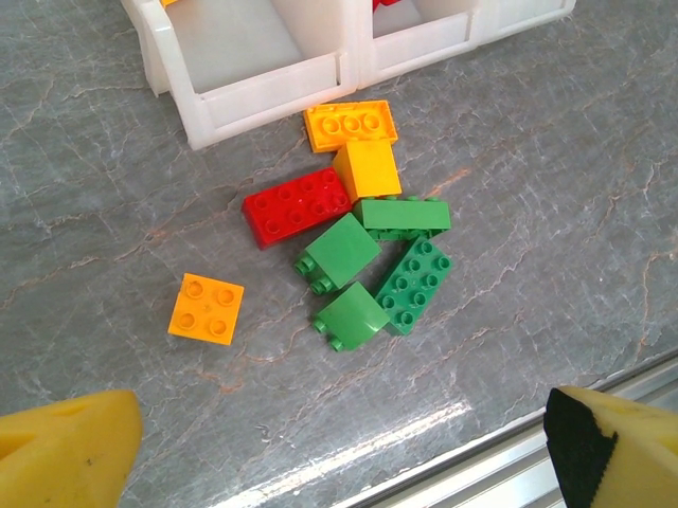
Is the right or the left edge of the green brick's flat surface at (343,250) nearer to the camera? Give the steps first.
Normal (right, down, forward): (0.31, -0.20, -0.93)
Result: The left edge.
